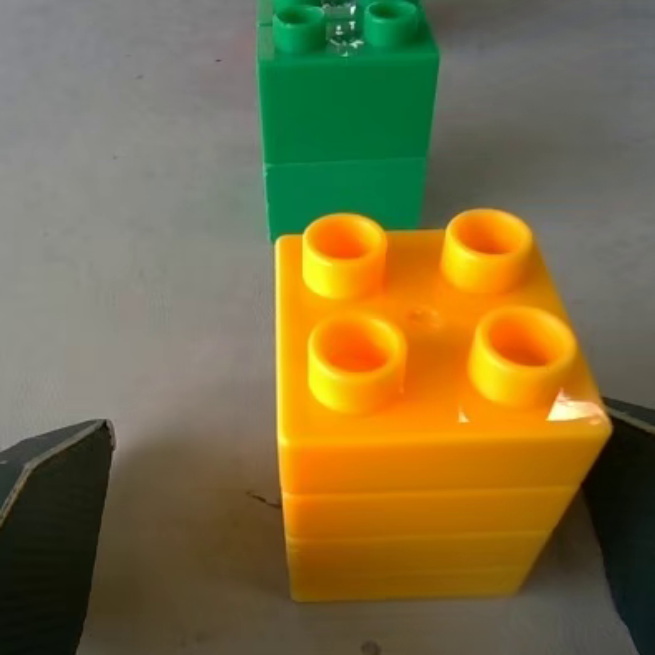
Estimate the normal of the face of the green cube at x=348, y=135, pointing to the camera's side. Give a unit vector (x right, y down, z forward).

(0.05, 0.69, -0.72)

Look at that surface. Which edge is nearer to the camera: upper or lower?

upper

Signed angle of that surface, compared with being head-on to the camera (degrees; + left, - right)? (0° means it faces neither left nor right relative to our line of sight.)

-5

